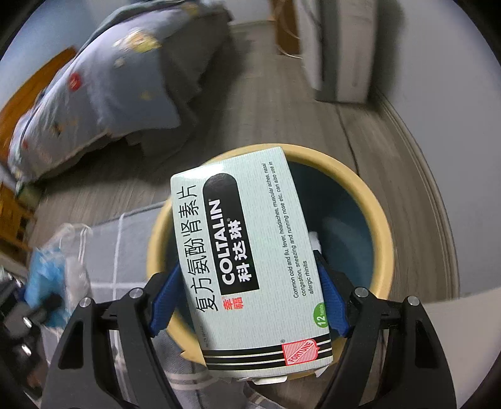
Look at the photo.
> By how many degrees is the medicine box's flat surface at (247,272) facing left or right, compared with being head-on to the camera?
9 degrees left
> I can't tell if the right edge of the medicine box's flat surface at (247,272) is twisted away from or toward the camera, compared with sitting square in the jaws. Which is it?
Toward
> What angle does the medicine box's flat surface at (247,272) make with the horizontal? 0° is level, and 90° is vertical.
10 degrees
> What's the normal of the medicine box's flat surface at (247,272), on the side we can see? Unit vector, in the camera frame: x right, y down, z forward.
[-0.13, -0.31, -0.94]
